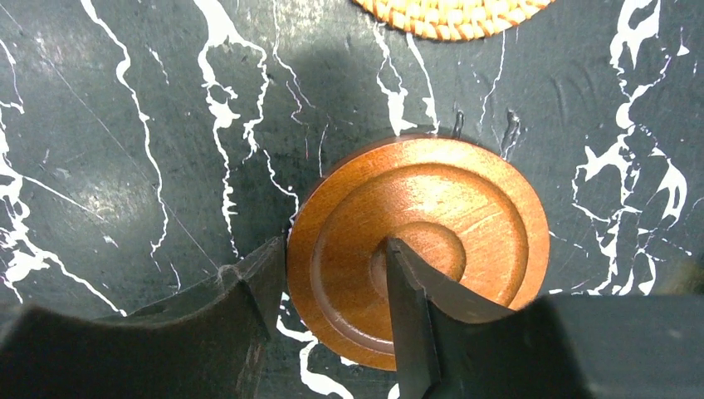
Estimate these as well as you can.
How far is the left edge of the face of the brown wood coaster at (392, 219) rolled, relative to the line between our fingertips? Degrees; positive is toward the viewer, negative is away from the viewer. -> 2
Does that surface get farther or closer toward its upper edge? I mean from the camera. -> closer
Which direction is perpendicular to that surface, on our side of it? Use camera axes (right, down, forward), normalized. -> x=0.05, y=0.34, z=-0.94
